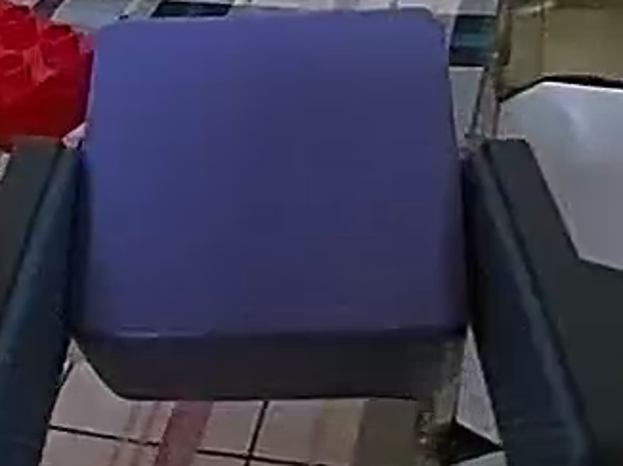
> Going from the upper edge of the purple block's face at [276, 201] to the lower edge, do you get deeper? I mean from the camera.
No.
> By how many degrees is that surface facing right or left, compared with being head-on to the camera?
Left by 4°.
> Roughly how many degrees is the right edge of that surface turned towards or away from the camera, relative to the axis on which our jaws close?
Towards the camera by 4°.
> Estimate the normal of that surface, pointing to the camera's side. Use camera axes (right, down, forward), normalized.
(-0.04, -0.36, -0.93)
